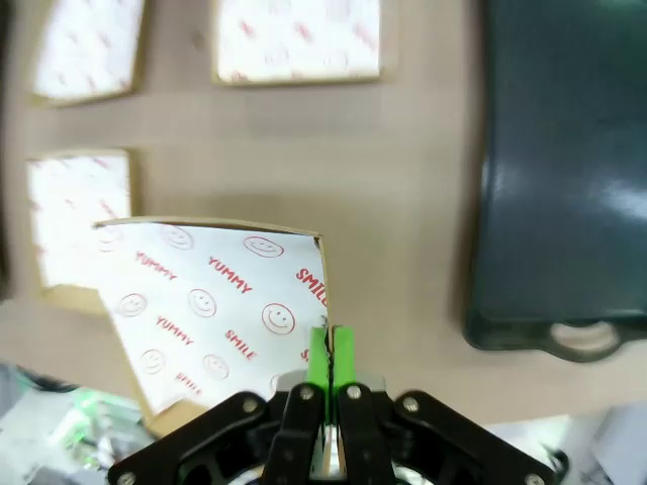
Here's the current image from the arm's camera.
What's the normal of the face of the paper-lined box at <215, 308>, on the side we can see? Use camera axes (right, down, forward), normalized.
x=-0.17, y=0.38, z=-0.91

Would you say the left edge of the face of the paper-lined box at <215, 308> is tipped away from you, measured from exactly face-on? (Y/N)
Y

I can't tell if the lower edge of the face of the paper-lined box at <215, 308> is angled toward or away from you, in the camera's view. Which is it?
Away.

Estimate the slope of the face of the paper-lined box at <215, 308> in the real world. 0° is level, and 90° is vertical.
11°.

